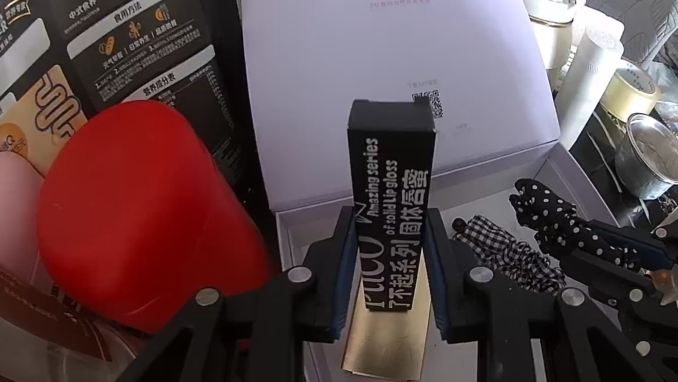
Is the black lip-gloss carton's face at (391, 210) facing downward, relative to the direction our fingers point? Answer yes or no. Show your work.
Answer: Normal (right, down, forward): (-0.18, 0.67, -0.72)
Fingers: (0.13, -0.43, 0.89)
Result: yes
